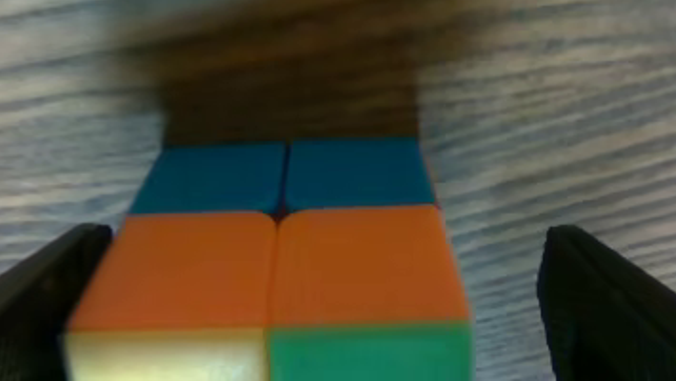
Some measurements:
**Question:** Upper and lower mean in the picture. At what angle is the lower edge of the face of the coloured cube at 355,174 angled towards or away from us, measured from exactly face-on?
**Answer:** towards by 68 degrees

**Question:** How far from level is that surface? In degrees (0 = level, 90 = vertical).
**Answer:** 83 degrees

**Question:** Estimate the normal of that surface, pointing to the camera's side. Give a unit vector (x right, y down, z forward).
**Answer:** (-0.02, -0.92, -0.40)

